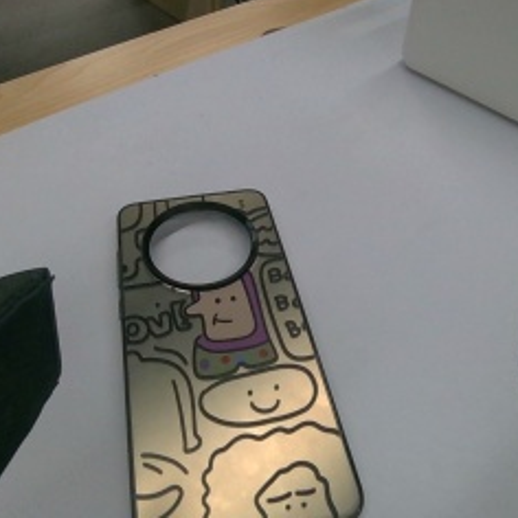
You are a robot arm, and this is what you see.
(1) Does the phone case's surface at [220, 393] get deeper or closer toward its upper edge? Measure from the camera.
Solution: deeper
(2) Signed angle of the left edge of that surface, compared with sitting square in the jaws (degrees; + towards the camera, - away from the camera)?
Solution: 0
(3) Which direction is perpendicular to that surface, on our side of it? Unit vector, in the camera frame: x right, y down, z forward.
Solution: (0.04, -0.62, -0.78)
